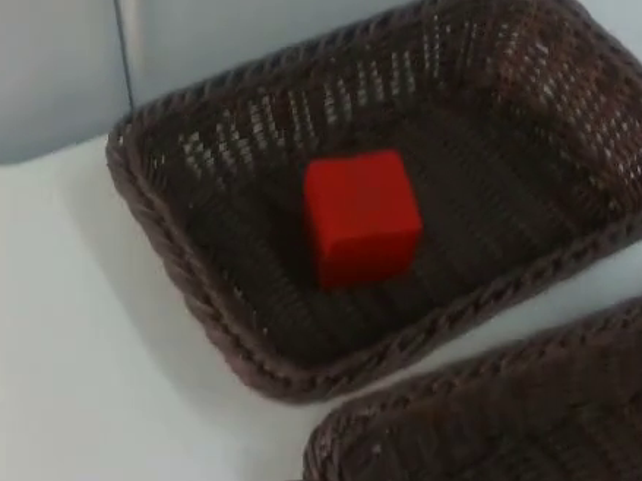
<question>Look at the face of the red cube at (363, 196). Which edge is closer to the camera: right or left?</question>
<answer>left</answer>
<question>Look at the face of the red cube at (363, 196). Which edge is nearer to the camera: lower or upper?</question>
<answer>lower</answer>
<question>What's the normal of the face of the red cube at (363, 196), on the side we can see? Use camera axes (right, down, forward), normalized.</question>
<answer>(0.08, -0.54, -0.84)</answer>
